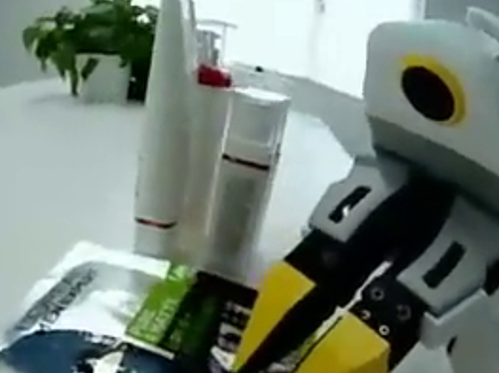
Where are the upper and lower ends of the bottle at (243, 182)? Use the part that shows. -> (260, 90) and (223, 276)
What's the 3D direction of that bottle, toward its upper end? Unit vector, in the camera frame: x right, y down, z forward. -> [0.23, -0.95, -0.23]
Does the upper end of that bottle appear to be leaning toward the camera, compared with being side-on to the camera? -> yes
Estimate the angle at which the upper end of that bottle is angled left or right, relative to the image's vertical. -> 11° right
